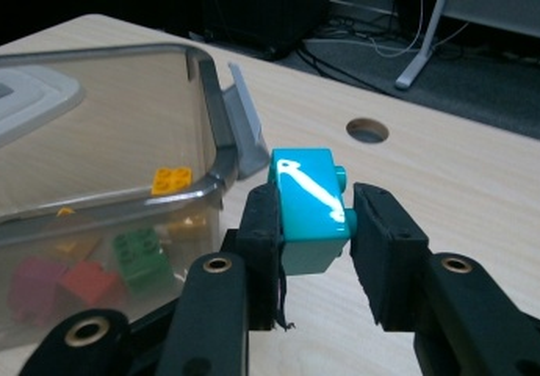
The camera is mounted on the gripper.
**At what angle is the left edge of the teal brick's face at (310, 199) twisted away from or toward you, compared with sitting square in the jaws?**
0°

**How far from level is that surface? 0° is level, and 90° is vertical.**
9°

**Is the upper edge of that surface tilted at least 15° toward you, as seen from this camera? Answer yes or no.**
no

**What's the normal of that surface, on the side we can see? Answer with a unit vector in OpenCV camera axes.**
(-0.04, -0.57, -0.82)

